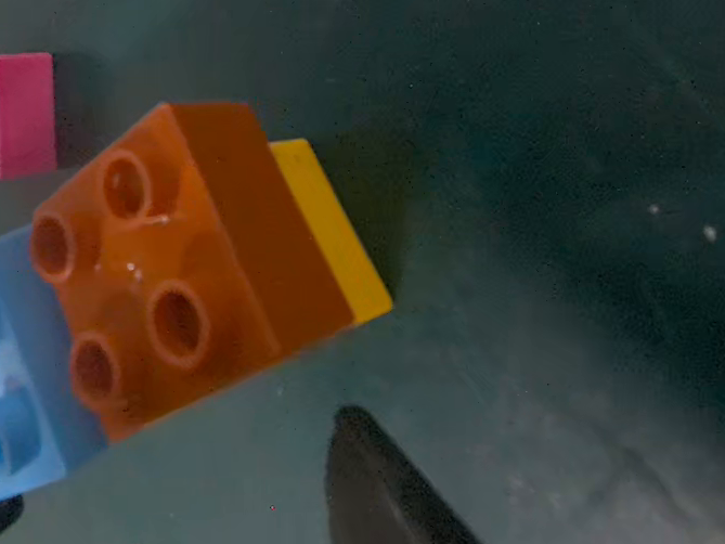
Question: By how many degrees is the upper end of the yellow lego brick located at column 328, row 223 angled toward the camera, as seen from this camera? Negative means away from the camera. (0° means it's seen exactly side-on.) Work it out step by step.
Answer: Ends: upper column 284, row 136; lower column 377, row 316
Axis, lower to upper (right, down, forward): [-0.45, -0.89, 0.01]
Result: -4

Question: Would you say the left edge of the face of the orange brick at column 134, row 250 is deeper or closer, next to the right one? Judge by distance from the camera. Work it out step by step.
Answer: Normal (right, down, forward): [-0.42, 0.09, -0.90]
Result: deeper

